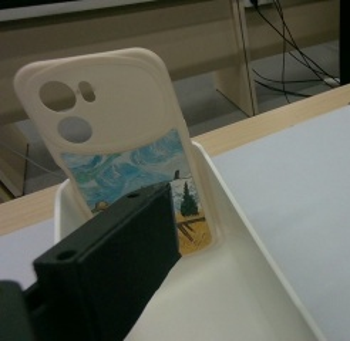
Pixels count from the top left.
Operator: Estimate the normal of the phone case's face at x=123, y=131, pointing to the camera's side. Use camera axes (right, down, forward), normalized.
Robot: (0.02, 0.45, -0.89)
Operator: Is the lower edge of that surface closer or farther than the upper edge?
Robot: farther
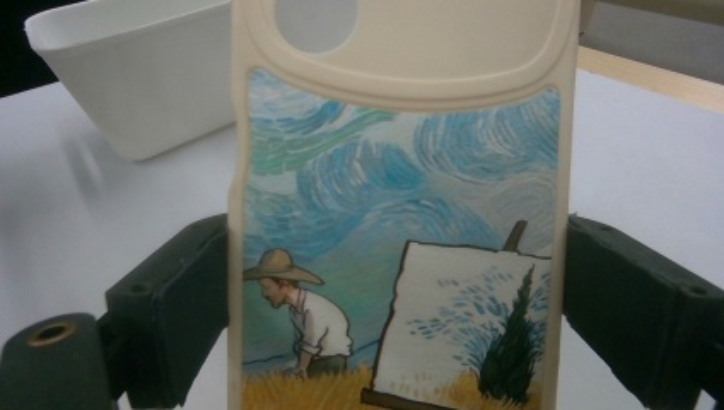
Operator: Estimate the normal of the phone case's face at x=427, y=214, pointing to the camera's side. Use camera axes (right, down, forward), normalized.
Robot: (0.04, 0.02, -1.00)
